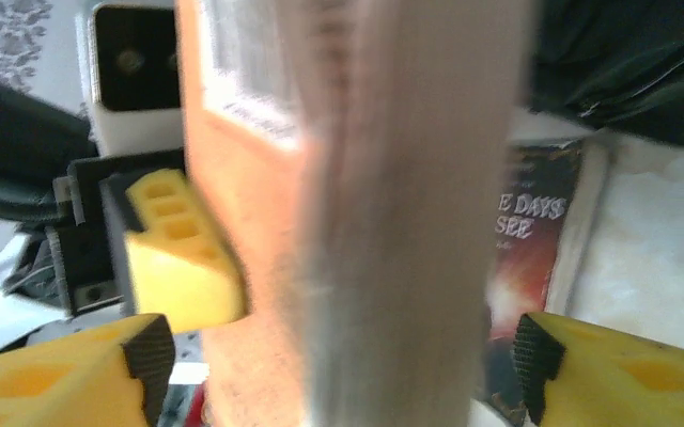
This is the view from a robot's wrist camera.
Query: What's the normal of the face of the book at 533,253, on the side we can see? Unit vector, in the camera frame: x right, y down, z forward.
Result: (-0.87, -0.21, -0.45)
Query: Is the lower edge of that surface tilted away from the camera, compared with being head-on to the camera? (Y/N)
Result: N
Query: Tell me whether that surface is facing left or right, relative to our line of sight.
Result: left
